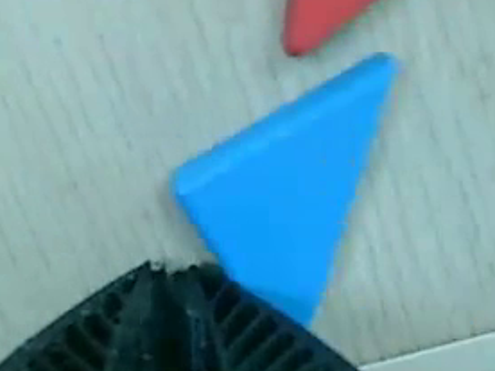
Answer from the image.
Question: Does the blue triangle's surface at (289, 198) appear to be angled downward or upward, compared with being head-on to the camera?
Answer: down

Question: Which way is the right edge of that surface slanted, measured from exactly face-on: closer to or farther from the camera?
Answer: farther

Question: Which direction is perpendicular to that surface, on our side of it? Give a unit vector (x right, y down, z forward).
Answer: [0.11, 0.32, -0.94]

